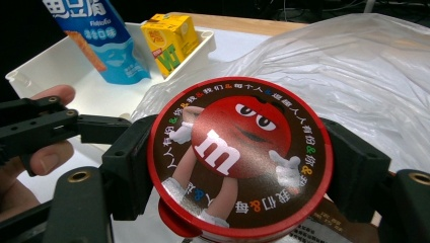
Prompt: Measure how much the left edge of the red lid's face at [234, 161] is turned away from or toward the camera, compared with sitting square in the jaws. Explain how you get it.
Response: Normal (right, down, forward): x=-0.01, y=-0.58, z=-0.82
Line between the fingertips: x=1.00, y=0.01, z=0.01
Result: 1° away from the camera

